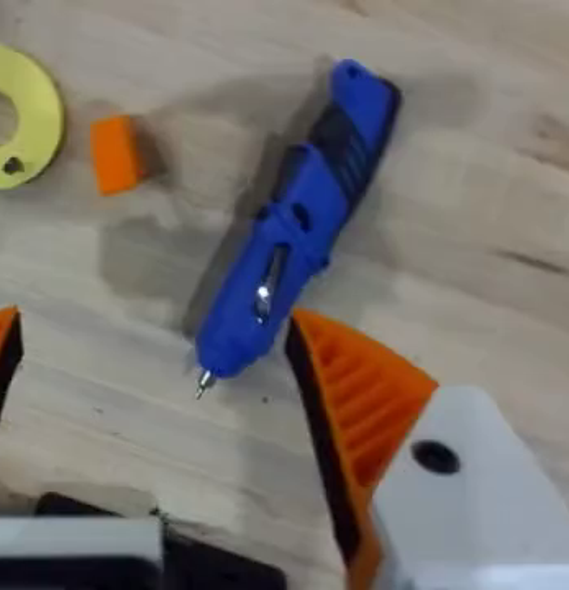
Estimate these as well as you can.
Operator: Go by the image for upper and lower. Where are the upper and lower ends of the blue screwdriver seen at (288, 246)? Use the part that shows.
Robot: (389, 76) and (198, 397)
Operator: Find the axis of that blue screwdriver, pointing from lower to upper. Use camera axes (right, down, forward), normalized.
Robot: x=0.50, y=-0.85, z=-0.13
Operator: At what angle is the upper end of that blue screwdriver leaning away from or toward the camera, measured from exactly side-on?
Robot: 4 degrees toward
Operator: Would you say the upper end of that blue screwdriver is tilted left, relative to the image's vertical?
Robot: no
